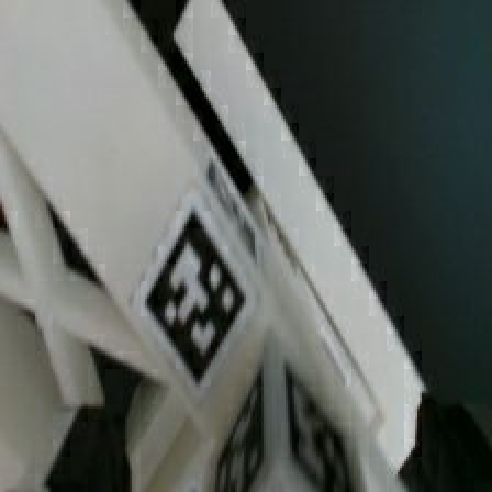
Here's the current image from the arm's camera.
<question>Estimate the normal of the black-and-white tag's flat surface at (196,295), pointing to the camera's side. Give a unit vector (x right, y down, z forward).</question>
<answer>(0.04, 0.27, -0.96)</answer>
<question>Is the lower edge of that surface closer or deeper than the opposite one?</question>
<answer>Deeper.</answer>
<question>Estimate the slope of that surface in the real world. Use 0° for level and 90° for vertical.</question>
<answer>2°.</answer>
